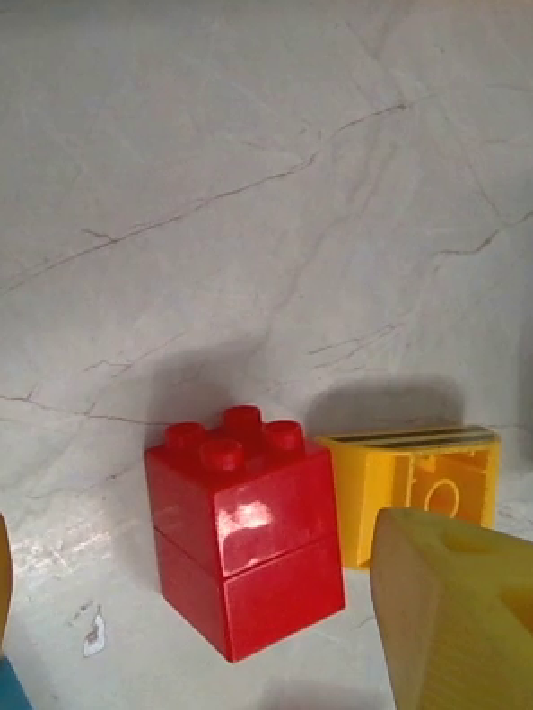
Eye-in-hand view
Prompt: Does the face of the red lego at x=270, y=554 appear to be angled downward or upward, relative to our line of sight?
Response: Down

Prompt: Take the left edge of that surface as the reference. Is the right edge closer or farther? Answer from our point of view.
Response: Farther

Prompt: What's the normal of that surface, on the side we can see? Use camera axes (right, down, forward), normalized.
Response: (0.56, 0.15, -0.81)

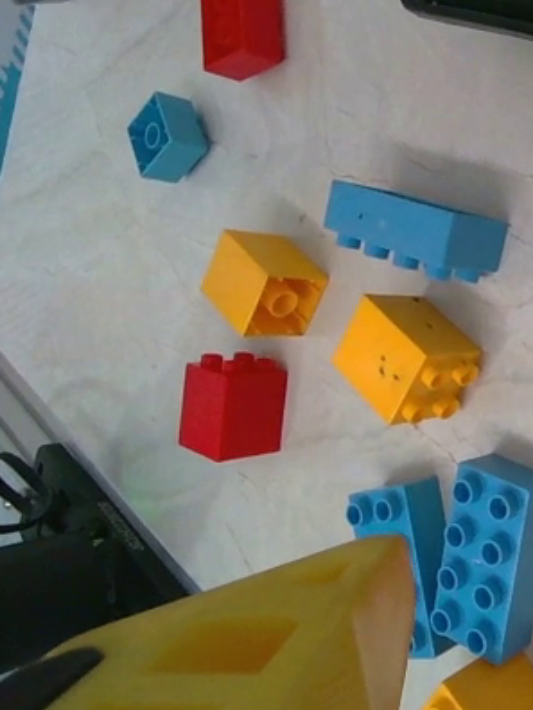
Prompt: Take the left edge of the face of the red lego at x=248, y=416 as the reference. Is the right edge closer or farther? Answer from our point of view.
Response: Farther

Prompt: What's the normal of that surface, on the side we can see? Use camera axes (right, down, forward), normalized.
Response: (0.57, 0.20, -0.80)

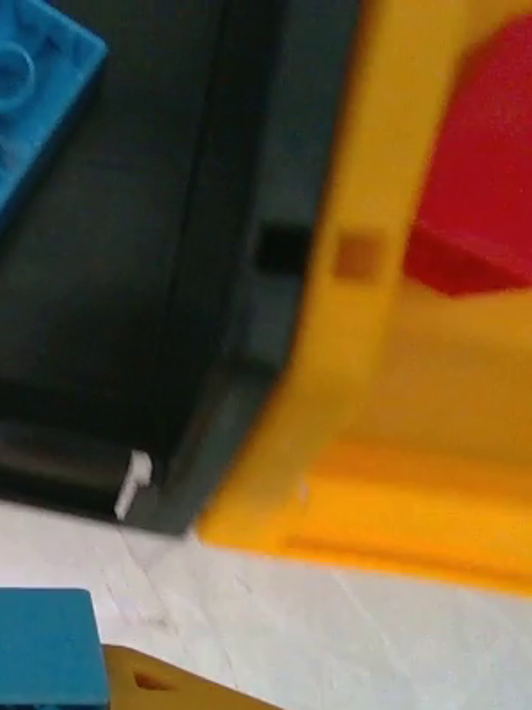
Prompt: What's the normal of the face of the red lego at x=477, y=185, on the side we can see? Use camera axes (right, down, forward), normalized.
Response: (0.25, 0.03, -0.97)

